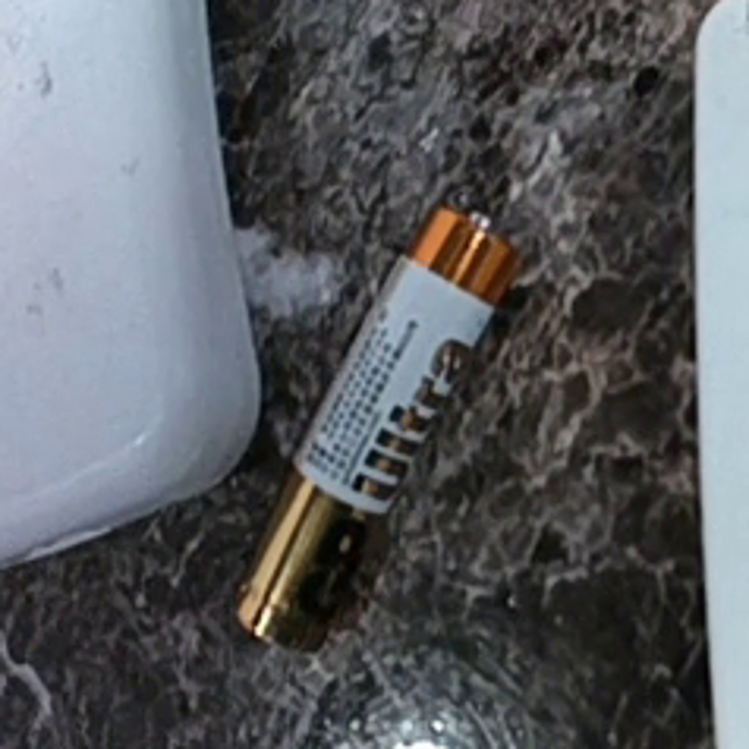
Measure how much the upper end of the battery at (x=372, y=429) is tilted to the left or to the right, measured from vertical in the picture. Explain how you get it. Ends: upper (x=483, y=220); lower (x=275, y=645)
Result: 26° right
